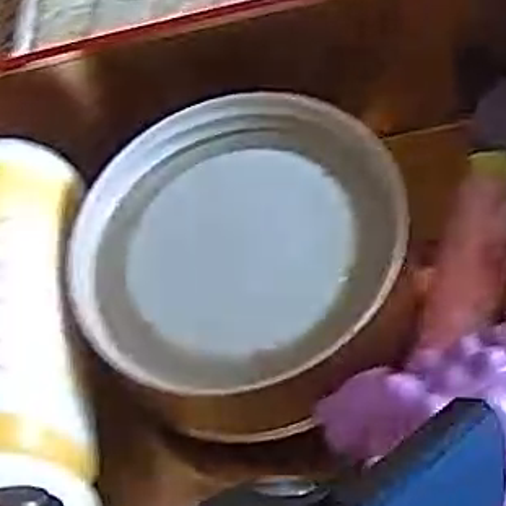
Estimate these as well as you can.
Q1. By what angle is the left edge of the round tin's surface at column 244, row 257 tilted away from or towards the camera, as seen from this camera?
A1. 18° away from the camera

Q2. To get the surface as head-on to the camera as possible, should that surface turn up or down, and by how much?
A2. turn it 33° down

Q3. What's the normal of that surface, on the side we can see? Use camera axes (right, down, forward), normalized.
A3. (-0.26, -0.53, -0.80)

